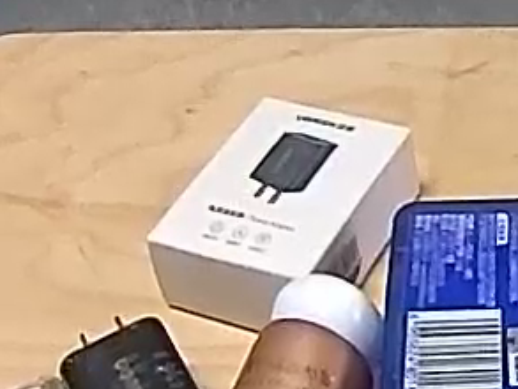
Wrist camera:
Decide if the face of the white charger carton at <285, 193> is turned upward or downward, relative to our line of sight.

Up.

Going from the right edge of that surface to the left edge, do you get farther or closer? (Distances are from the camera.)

Farther.

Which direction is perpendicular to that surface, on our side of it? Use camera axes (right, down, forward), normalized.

[-0.18, -0.79, -0.59]

